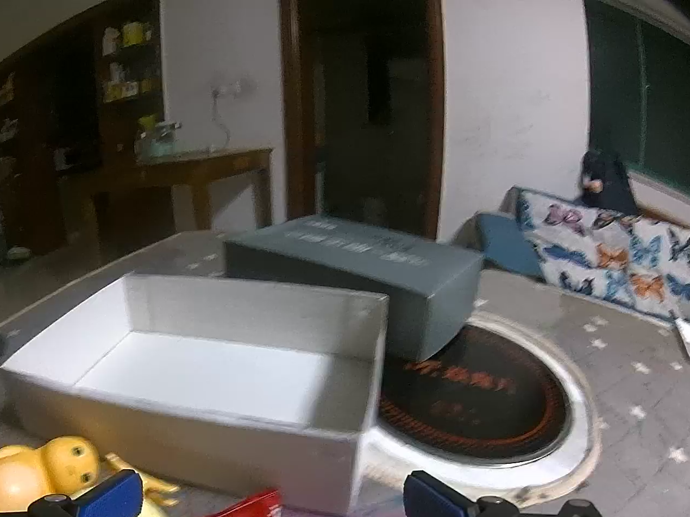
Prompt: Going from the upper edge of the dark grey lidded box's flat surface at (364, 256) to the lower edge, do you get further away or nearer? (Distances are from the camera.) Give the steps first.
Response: Normal (right, down, forward): [0.04, -0.95, -0.30]
Result: Nearer.

